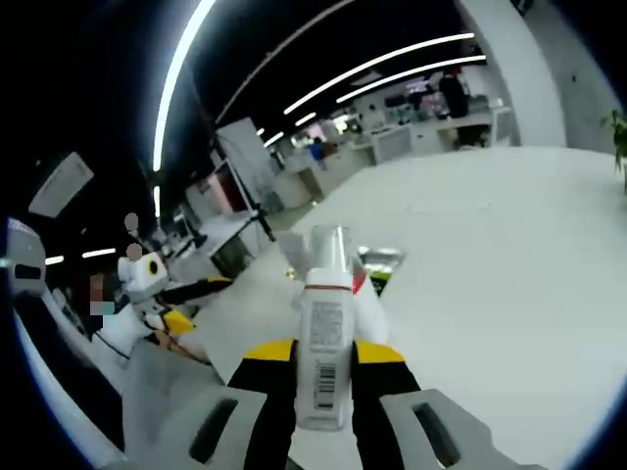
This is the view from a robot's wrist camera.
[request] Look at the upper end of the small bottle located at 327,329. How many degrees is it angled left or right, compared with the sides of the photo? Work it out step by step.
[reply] Ends: upper 330,226; lower 323,430
Result: 2° right
